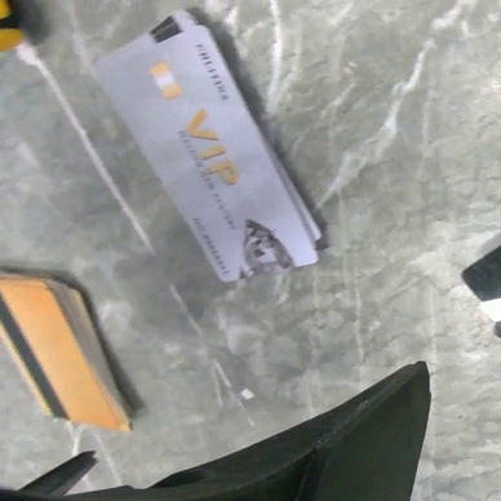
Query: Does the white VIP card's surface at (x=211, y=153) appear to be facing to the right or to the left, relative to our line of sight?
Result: To the left
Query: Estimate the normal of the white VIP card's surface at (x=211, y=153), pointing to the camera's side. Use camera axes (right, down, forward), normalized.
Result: [-0.65, 0.39, -0.65]
